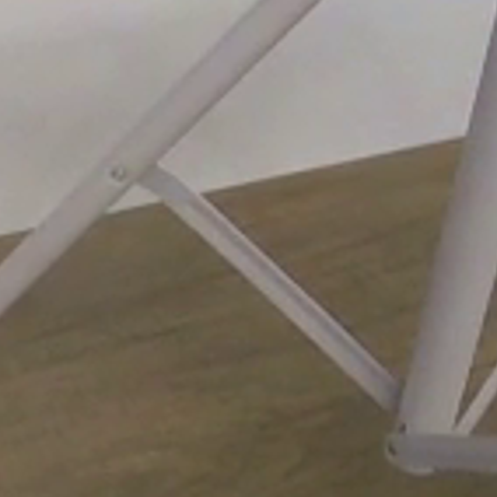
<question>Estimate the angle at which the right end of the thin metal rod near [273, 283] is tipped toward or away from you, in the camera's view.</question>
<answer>Away by 17 degrees</answer>
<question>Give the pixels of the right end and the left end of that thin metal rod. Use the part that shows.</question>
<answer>[397, 400] and [151, 169]</answer>
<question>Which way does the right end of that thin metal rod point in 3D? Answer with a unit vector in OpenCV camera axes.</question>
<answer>x=0.70, y=0.67, z=0.26</answer>
